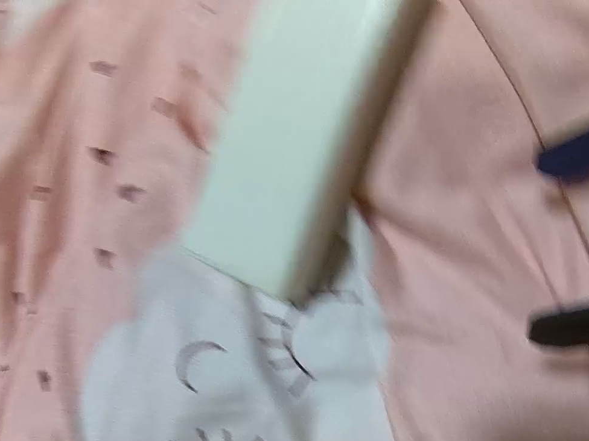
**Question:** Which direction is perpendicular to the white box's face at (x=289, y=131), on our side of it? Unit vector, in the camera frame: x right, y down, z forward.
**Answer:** (-0.47, -0.01, -0.88)

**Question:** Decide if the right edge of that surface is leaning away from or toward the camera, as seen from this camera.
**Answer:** Toward

